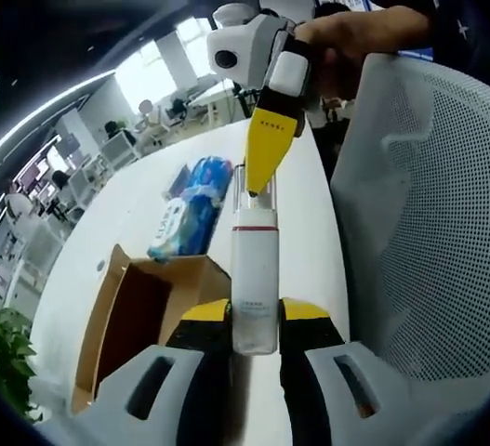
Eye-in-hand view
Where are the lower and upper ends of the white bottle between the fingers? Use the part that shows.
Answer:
[254, 354] and [256, 165]
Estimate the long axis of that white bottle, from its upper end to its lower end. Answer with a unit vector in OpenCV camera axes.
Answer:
[-0.01, 0.99, -0.12]
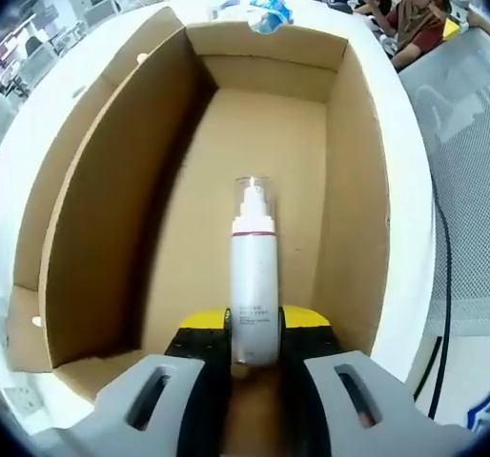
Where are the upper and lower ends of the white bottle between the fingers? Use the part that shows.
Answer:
[252, 177] and [256, 366]
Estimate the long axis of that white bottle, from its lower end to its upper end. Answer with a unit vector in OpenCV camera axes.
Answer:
[-0.01, -0.93, 0.36]
